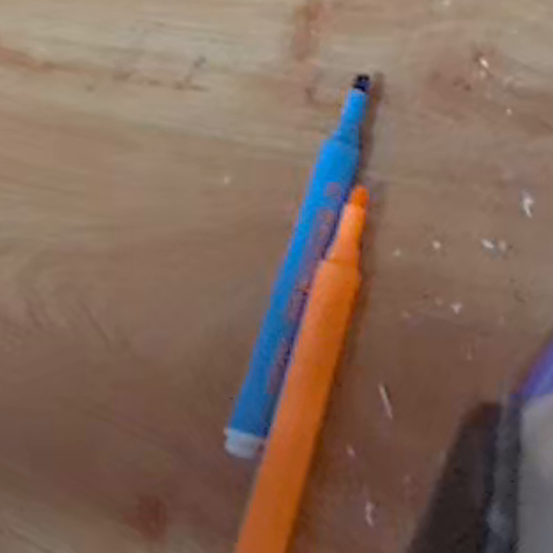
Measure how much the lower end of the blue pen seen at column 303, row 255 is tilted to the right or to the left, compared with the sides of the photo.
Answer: 19 degrees left
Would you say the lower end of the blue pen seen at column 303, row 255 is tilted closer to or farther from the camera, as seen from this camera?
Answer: closer
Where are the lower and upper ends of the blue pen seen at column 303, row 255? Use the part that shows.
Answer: column 233, row 456 and column 366, row 75
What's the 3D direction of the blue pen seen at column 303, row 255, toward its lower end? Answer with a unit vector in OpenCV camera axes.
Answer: x=-0.33, y=0.93, z=-0.15
